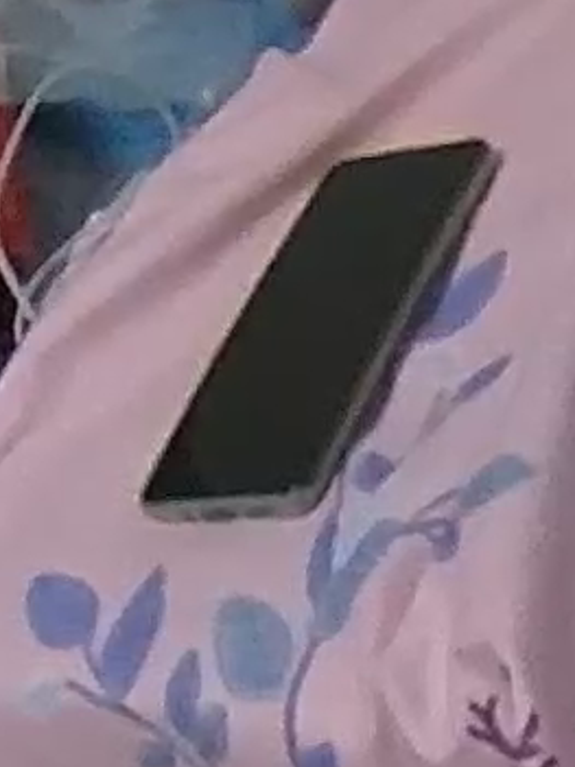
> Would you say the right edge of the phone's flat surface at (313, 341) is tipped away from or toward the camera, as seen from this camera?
toward
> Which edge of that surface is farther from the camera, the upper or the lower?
upper
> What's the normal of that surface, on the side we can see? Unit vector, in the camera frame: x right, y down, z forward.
(-0.45, -0.68, -0.58)
